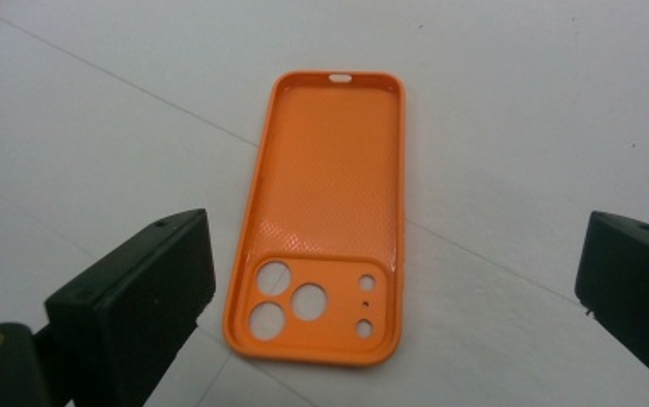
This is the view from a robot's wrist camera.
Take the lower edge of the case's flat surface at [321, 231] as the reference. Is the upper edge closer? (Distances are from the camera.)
no

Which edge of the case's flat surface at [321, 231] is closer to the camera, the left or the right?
the right edge

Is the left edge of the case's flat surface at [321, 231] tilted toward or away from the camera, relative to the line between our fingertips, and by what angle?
3 degrees away from the camera

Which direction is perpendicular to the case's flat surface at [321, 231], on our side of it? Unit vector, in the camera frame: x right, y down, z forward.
[-0.13, -0.40, -0.91]

